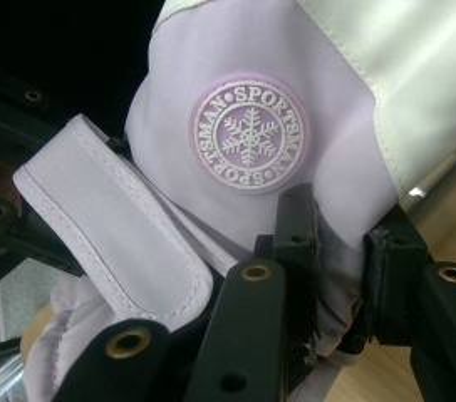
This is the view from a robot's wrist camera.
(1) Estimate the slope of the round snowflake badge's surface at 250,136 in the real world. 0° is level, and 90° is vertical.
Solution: 53 deg
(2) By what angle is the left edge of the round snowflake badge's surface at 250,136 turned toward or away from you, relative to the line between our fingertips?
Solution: toward by 2 deg
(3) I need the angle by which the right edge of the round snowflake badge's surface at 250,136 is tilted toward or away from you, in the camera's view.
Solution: toward by 5 deg
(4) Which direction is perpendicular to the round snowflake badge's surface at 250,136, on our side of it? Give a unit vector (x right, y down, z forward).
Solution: (-0.14, 0.30, -0.95)
